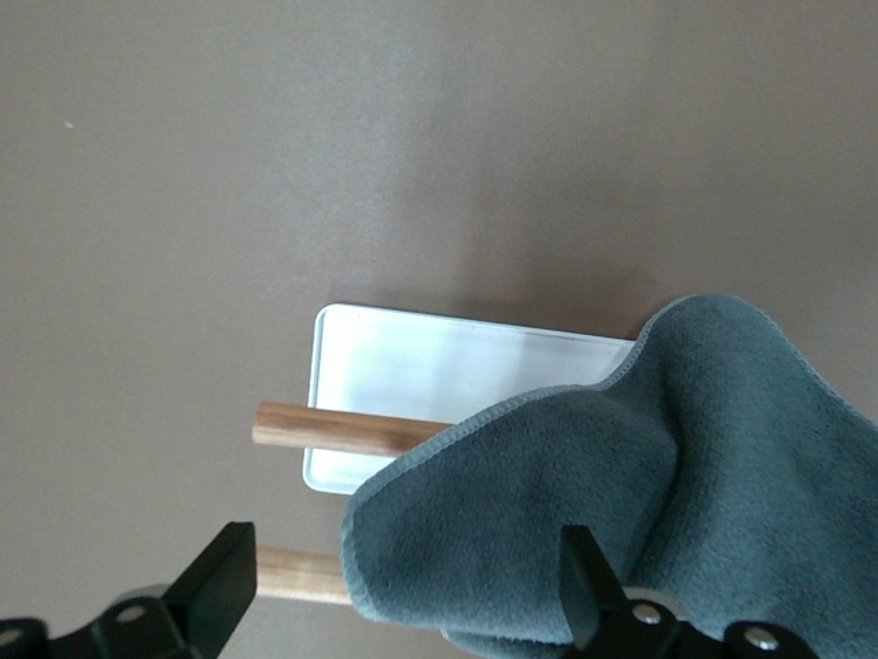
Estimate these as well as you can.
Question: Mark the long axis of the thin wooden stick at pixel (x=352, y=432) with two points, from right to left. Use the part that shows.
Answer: (x=446, y=440) and (x=253, y=423)

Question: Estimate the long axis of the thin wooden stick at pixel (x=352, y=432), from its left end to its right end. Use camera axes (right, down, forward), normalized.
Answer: [1.00, 0.08, -0.01]

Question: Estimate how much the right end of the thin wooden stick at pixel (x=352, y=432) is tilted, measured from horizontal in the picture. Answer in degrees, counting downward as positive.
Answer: 5

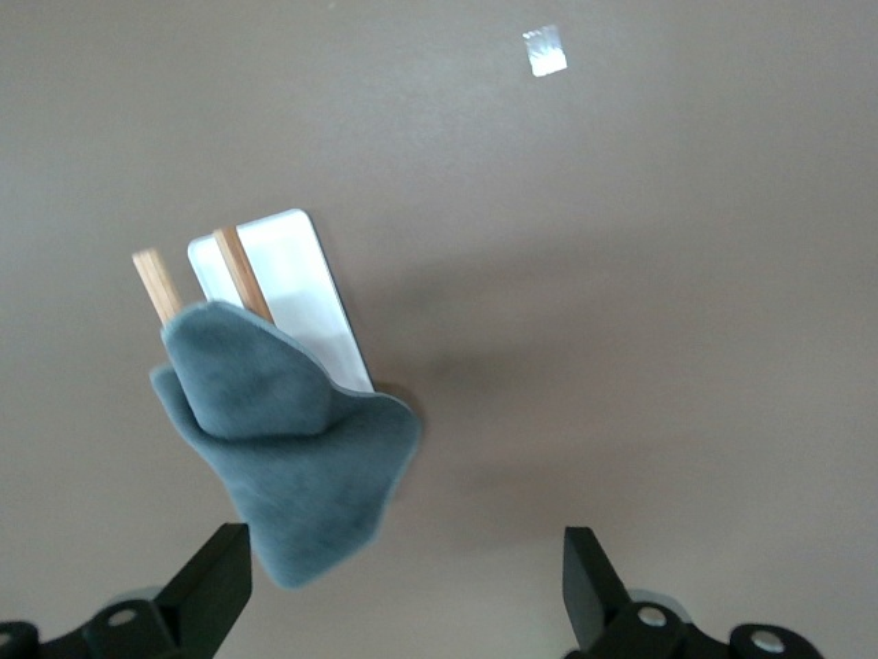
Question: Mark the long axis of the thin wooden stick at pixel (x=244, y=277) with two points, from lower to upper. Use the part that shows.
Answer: (x=265, y=324) and (x=222, y=228)

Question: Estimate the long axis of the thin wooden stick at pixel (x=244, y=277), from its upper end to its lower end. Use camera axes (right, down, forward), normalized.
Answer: [0.33, 0.91, 0.24]

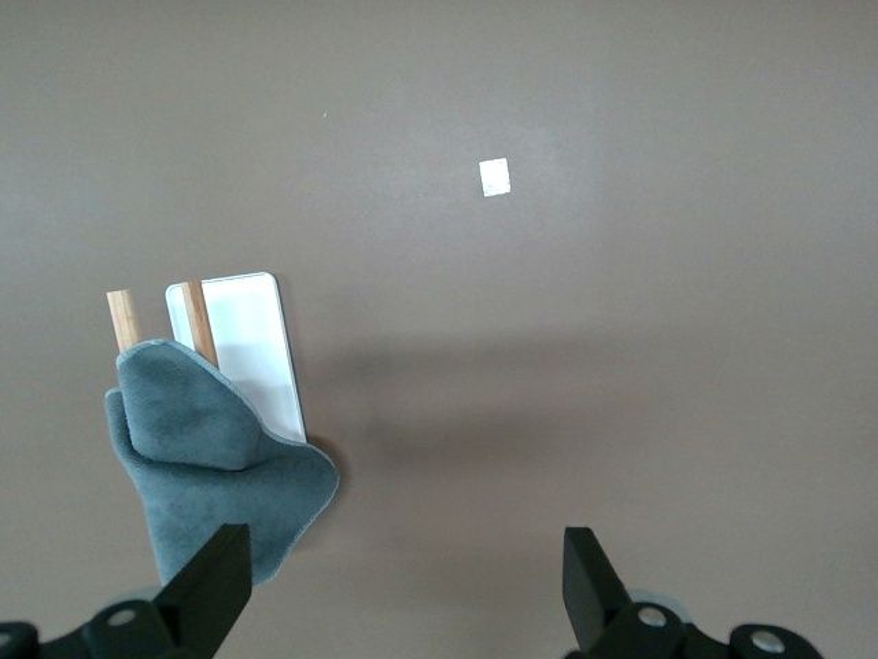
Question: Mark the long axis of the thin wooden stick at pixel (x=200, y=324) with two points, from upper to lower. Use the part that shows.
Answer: (x=189, y=281) and (x=211, y=367)

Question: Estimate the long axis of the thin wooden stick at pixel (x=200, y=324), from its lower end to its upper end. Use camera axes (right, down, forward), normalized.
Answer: [-0.18, -0.97, -0.13]

